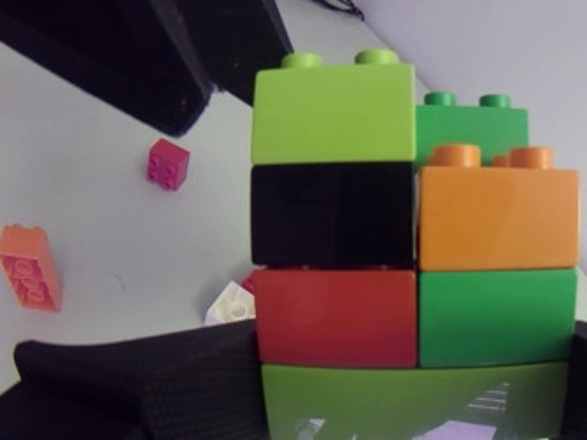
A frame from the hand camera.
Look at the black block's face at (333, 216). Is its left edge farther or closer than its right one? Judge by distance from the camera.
Farther
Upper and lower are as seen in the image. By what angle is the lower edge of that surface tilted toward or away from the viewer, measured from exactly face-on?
Away from the viewer by 1°
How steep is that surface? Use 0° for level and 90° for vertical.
54°
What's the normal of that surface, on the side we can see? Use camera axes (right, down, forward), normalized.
x=-0.27, y=0.02, z=-0.96
